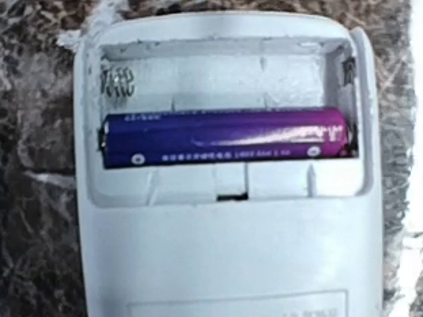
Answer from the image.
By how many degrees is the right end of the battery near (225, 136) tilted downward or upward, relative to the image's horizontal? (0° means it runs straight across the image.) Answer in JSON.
{"direction": "up", "degrees": 2}
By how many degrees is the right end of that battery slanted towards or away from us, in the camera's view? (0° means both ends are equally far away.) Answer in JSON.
{"direction": "away", "degrees": 4}
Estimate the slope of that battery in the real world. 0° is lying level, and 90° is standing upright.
6 deg
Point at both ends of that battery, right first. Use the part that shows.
(350, 133) and (101, 142)
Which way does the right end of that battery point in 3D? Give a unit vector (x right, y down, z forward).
x=1.00, y=-0.04, z=0.03
